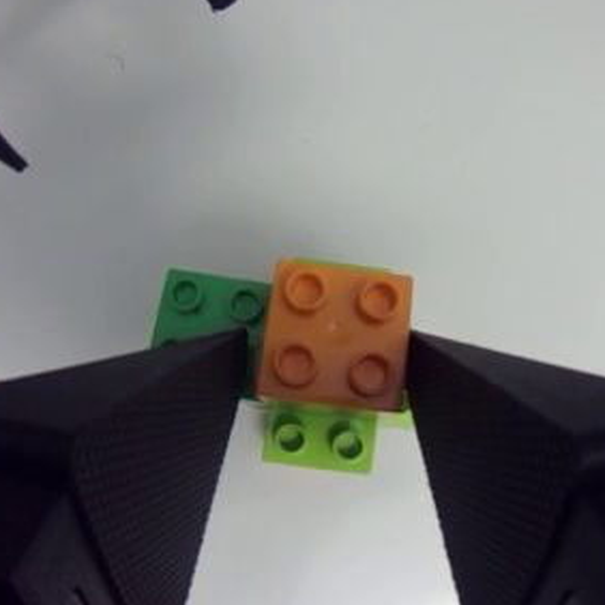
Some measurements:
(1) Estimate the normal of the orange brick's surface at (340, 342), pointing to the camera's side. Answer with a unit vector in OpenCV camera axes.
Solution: (-0.04, -0.28, -0.96)
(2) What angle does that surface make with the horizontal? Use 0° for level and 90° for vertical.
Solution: 3°
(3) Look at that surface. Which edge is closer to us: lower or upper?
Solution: lower
